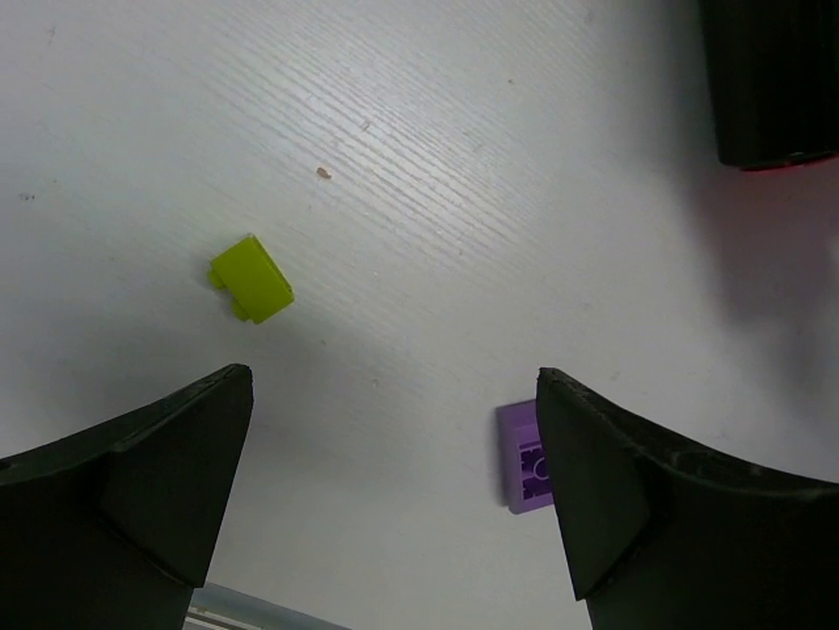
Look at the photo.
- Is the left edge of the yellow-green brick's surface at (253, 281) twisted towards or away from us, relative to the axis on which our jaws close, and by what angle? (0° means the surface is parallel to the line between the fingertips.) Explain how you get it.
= Normal (right, down, forward): (0.28, 0.22, -0.93)
Line between the fingertips: (1.00, 0.00, 0.01)
Result: towards us by 16 degrees
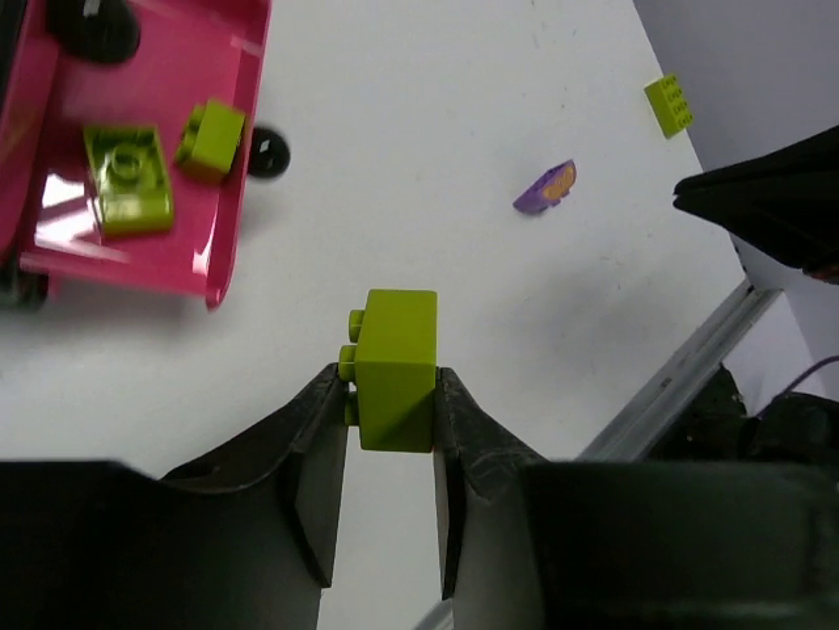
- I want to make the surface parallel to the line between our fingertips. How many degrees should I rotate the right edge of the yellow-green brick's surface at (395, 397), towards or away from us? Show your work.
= Normal (right, down, forward): (-0.03, 0.53, -0.85)
Line between the fingertips: (1.00, 0.00, 0.01)
Result: turn it away from us by 2 degrees
